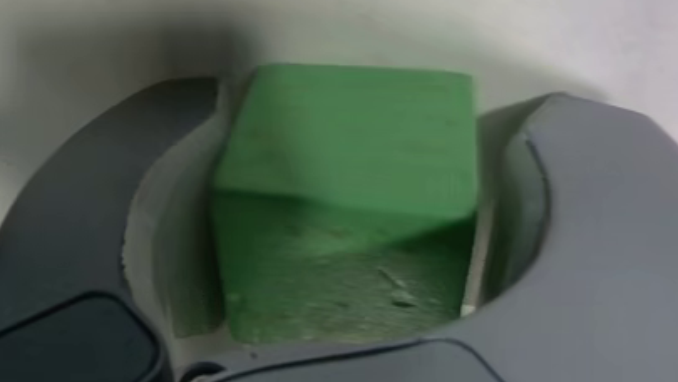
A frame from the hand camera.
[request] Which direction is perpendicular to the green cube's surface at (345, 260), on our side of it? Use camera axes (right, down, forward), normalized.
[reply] x=-0.07, y=0.58, z=-0.81
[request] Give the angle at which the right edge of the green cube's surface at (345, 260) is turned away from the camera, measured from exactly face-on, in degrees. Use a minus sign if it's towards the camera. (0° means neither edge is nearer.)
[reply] -6
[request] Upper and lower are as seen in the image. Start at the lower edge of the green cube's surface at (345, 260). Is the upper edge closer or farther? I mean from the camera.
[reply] closer
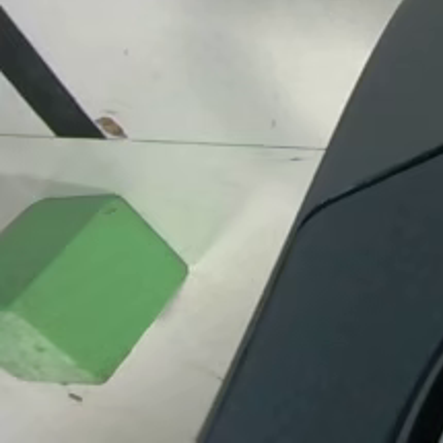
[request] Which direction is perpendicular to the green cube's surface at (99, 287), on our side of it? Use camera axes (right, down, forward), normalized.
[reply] x=0.65, y=0.00, z=-0.76
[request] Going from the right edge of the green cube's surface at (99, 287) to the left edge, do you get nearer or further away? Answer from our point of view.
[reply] nearer
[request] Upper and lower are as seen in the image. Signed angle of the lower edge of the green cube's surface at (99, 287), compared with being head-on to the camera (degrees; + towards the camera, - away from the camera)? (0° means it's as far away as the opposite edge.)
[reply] -3
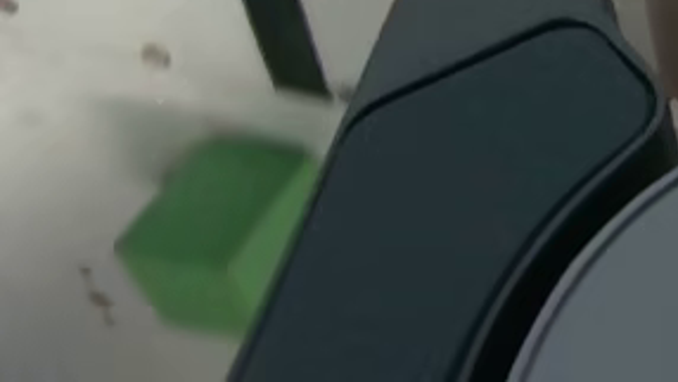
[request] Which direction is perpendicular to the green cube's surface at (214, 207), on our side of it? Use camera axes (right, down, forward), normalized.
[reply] x=-0.34, y=-0.63, z=-0.69
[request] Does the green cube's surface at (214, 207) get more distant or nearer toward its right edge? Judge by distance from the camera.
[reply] nearer
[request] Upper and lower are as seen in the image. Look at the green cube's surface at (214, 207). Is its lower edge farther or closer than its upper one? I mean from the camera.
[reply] closer
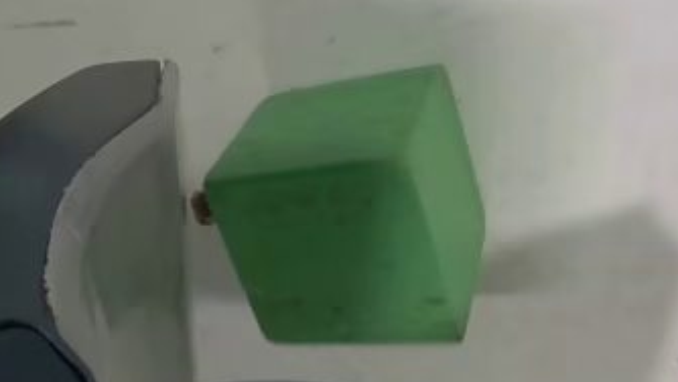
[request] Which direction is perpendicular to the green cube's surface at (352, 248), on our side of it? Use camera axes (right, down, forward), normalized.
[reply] x=-0.26, y=0.52, z=-0.82
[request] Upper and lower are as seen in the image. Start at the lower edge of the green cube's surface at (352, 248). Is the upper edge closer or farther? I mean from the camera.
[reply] closer
